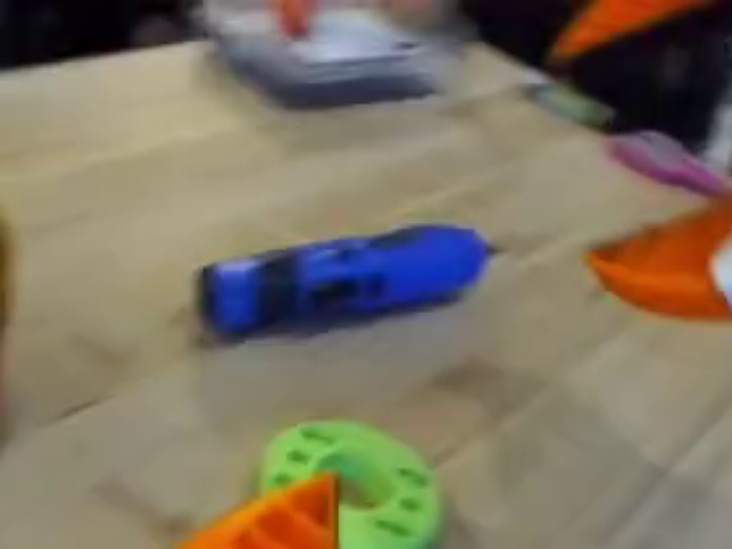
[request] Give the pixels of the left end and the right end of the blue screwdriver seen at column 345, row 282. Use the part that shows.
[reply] column 200, row 309 and column 491, row 254
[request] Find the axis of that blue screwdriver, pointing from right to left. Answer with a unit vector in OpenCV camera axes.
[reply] [-0.84, 0.15, -0.52]
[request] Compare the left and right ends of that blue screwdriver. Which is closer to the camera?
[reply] Left
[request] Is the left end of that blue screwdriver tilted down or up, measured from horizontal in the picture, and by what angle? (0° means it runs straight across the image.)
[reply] 11° down
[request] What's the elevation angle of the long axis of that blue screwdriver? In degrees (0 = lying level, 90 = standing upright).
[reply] 5°
